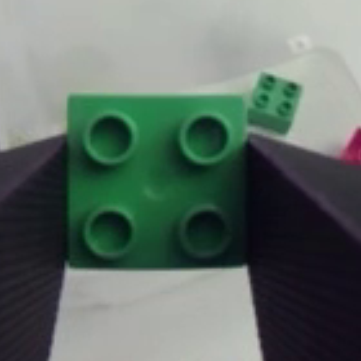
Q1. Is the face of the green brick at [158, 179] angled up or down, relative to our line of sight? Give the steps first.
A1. Normal (right, down, forward): x=0.07, y=0.15, z=-0.99
Result: Down

